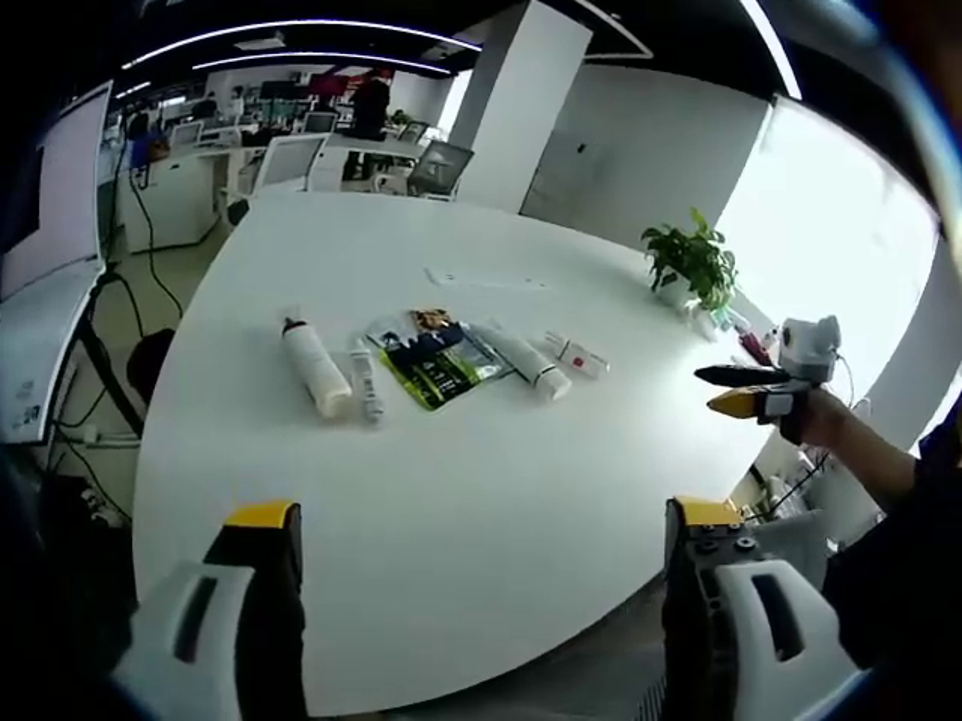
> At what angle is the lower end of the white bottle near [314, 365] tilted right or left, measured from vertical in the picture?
Right by 31 degrees.
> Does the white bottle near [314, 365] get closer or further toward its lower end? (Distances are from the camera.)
Closer.
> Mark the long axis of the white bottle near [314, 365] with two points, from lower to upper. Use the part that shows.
[343, 411] and [287, 317]
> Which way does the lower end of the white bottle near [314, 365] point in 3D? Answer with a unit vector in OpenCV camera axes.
x=0.68, y=0.64, z=-0.36
